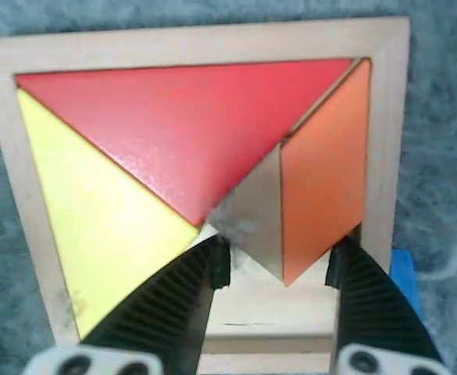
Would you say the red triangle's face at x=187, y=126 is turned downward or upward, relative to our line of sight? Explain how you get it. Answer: Normal (right, down, forward): x=-0.13, y=0.30, z=-0.94
Result: Down
